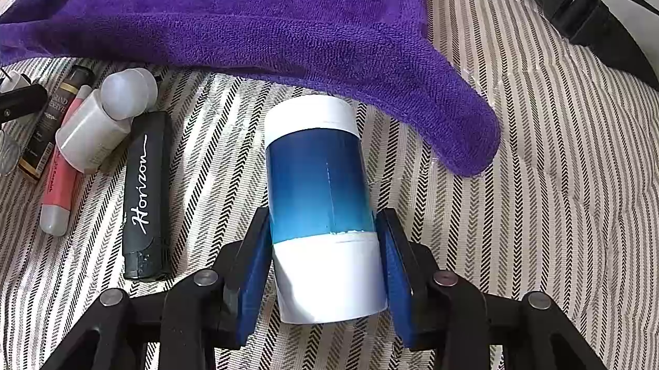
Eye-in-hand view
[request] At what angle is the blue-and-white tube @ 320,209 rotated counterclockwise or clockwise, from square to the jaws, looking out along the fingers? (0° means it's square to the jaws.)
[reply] counterclockwise by 10°
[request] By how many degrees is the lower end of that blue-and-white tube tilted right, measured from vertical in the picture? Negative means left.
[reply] 8
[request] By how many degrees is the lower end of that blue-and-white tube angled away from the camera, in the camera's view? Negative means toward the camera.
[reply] -10
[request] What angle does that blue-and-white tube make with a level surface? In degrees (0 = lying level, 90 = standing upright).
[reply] 5°
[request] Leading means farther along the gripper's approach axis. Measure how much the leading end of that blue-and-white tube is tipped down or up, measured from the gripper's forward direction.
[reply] up by 53°
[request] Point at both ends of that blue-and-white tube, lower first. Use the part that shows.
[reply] 336,321 and 306,96
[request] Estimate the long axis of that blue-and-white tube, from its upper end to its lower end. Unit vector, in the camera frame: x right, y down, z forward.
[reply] [0.14, 0.96, -0.23]
